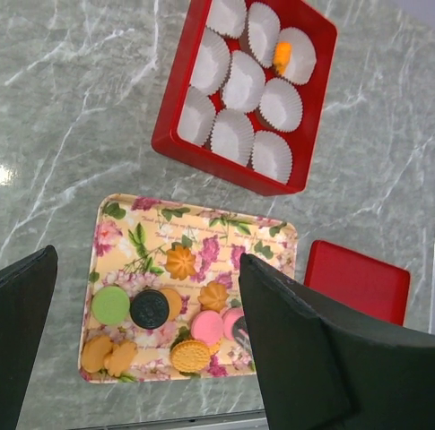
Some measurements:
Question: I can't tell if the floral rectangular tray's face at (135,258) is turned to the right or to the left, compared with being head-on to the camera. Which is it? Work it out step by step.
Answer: Normal (right, down, forward): (0.55, -0.02, -0.84)
Result: to the right

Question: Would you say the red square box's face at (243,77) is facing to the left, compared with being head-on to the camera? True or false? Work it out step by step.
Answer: Normal (right, down, forward): (0.51, 0.03, -0.86)
Result: false

